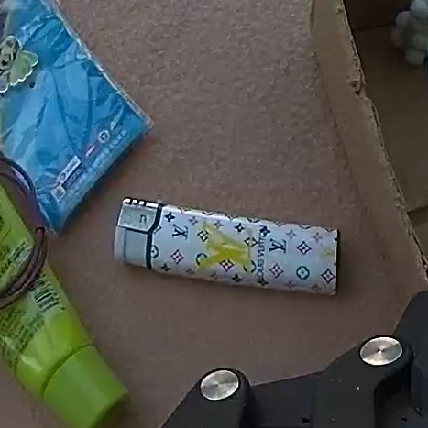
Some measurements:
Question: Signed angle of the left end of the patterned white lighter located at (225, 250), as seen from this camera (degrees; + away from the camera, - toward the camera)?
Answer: 10

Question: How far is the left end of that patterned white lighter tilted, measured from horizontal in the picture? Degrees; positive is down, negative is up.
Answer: -9

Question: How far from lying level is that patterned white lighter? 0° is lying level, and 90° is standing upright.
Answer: 0 degrees

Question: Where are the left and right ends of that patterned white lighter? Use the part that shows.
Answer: (114, 229) and (339, 265)

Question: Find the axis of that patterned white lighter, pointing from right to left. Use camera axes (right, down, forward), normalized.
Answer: [-0.97, -0.12, 0.20]

